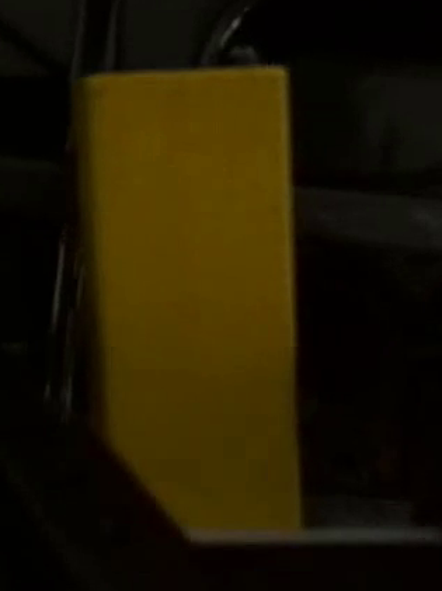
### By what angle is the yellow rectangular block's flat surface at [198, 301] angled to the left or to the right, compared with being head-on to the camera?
right by 11 degrees

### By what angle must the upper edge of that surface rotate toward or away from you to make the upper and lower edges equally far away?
turn it away from me by 9 degrees

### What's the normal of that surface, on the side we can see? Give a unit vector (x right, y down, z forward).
x=0.21, y=0.15, z=-0.97

